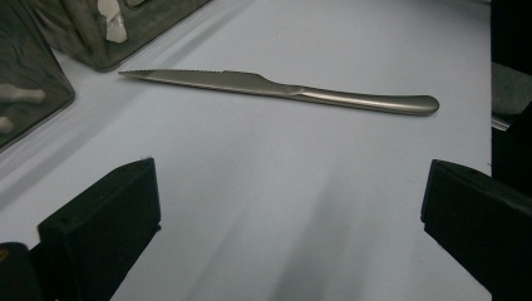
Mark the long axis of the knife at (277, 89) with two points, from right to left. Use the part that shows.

(437, 111) and (119, 68)

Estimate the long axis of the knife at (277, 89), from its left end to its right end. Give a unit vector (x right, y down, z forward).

(0.99, 0.12, 0.05)

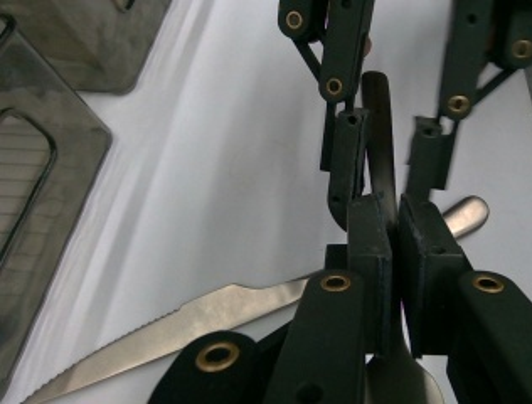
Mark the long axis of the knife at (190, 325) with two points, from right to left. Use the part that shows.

(306, 277) and (24, 393)

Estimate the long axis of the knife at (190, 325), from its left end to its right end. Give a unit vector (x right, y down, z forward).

(0.94, -0.34, -0.02)

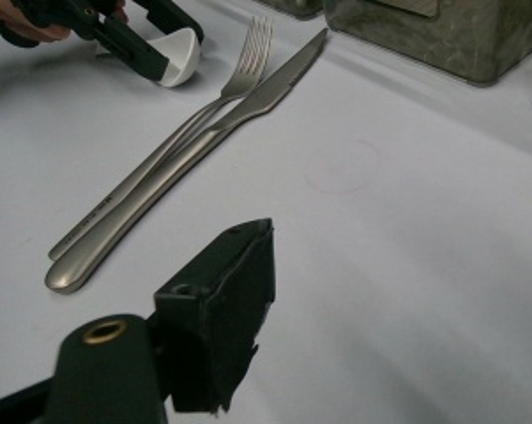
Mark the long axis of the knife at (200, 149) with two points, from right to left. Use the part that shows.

(332, 38) and (42, 282)

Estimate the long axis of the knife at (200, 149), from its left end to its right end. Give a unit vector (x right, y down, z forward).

(0.64, -0.70, 0.32)

